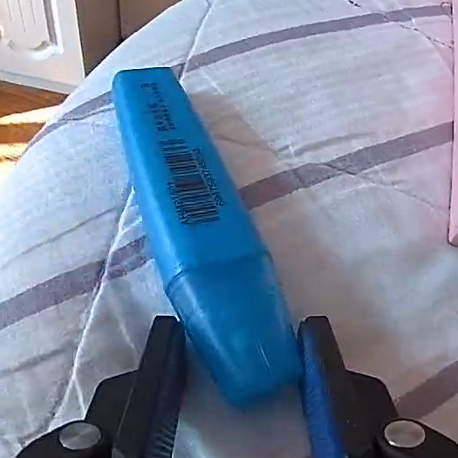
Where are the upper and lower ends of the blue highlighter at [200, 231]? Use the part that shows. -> [134, 65] and [269, 396]
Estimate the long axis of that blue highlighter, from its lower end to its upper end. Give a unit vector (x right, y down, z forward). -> (-0.34, -0.76, 0.55)
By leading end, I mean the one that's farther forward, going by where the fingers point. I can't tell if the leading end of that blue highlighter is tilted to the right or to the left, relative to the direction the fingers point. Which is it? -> To the left
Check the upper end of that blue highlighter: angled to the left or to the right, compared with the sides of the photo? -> To the left
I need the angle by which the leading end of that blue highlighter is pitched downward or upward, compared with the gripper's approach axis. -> 35° upward
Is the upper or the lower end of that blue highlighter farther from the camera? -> The upper end
